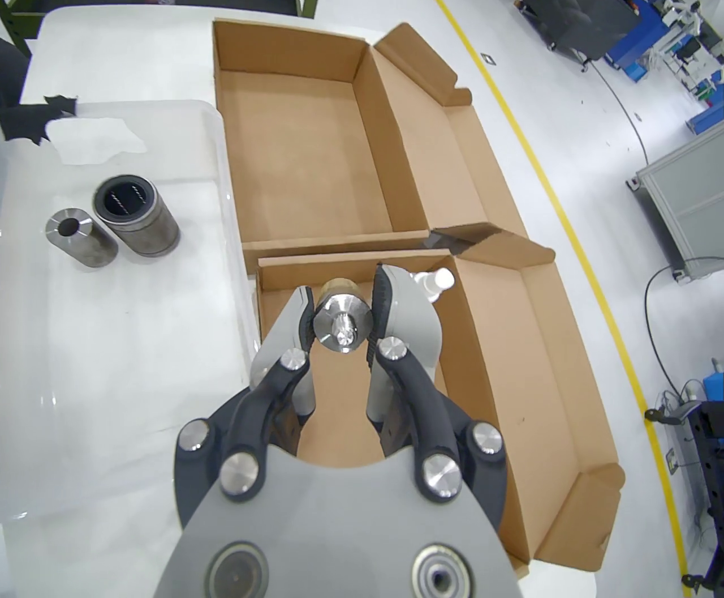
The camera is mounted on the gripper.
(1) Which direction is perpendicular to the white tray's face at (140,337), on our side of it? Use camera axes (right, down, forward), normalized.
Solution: [0.32, -0.24, -0.91]
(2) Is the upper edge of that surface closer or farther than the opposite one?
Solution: Farther
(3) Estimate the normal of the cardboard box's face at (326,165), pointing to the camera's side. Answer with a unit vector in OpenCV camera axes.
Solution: [0.34, -0.24, -0.91]
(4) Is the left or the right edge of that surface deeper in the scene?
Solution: Right
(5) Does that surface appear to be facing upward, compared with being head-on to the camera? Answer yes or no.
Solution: Yes
